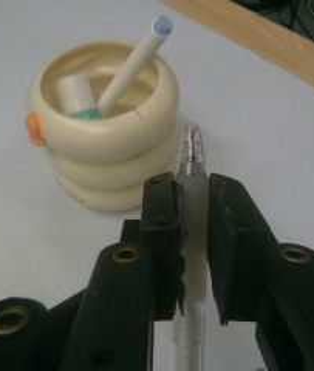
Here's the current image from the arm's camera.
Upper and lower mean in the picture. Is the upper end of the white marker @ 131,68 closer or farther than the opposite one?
closer

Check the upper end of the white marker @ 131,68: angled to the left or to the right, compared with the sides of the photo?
right

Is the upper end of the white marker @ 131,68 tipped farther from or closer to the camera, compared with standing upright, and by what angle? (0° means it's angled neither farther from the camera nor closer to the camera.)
closer by 2°

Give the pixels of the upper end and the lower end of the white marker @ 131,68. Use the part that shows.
168,20 and 96,114

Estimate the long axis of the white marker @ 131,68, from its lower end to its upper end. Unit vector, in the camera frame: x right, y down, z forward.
[0.58, -0.48, -0.66]

